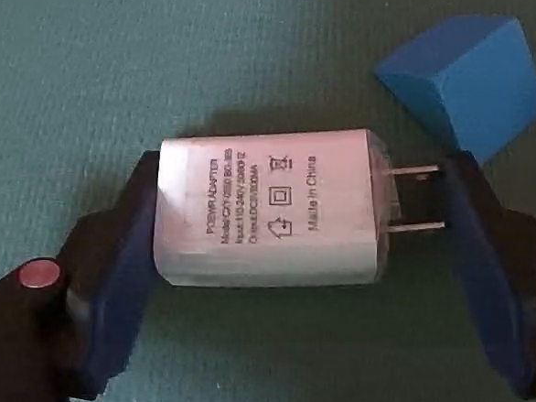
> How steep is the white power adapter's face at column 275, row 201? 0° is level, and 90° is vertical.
4 degrees
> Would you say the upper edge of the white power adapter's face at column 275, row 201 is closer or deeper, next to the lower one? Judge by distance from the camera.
deeper
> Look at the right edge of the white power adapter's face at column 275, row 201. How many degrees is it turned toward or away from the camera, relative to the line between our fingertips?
toward by 3 degrees
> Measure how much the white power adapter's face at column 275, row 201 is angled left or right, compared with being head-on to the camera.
left by 6 degrees
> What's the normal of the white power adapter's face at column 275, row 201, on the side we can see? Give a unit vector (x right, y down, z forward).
[-0.11, -0.29, -0.95]
